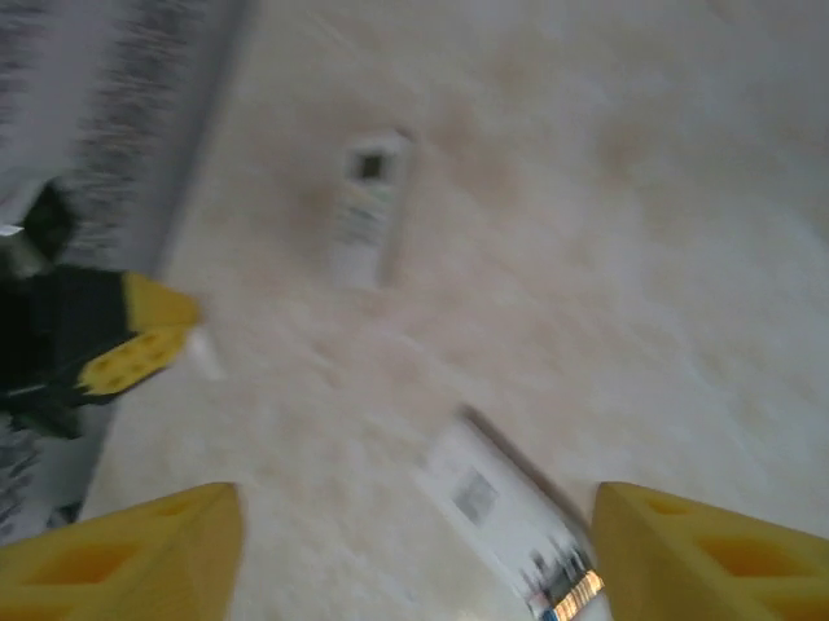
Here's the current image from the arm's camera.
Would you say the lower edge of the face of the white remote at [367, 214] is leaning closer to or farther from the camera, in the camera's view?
Closer.
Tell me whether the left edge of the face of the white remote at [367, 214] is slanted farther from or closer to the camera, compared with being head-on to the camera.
Farther.
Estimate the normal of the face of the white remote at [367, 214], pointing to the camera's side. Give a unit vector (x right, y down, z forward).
[-0.55, -0.21, -0.81]
